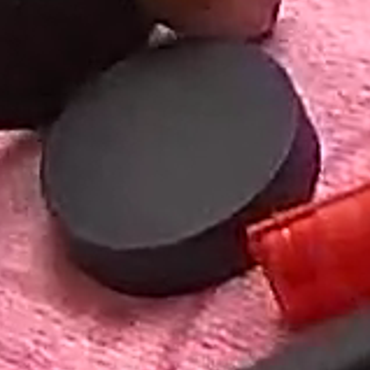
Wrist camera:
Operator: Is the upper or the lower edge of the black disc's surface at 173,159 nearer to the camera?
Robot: Lower
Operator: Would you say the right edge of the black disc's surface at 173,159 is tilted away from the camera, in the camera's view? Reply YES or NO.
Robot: NO
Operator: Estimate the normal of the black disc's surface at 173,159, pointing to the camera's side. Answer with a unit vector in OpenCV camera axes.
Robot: (-0.35, -0.69, -0.63)
